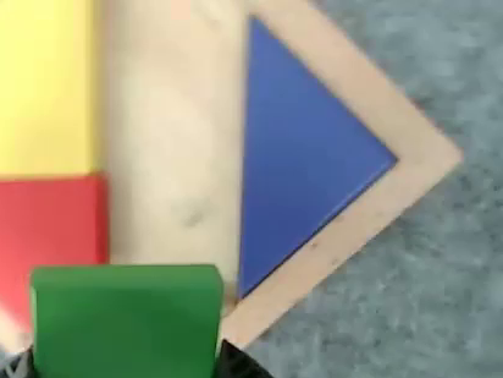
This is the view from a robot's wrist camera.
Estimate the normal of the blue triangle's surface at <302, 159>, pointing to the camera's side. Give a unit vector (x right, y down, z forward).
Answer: (-0.08, 0.01, -1.00)
